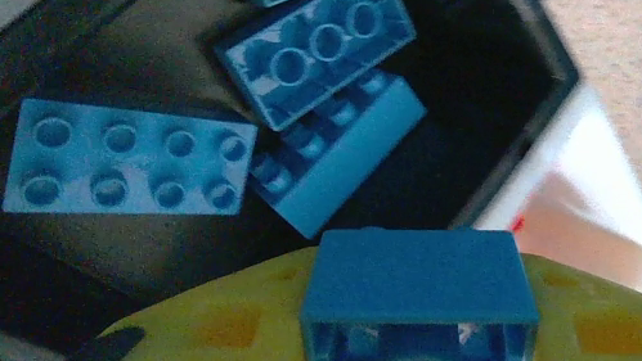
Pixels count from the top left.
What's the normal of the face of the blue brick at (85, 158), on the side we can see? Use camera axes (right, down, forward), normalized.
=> x=0.41, y=0.31, z=-0.86
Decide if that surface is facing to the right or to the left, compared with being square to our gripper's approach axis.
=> To the right.
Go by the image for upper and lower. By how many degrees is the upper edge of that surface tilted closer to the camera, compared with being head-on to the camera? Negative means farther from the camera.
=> 16
